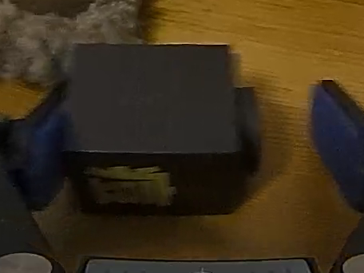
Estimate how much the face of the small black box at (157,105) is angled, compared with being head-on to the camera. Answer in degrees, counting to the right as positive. -3
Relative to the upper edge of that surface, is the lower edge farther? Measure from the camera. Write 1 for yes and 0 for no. 0
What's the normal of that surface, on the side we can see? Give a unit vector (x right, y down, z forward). (-0.01, -0.52, -0.85)
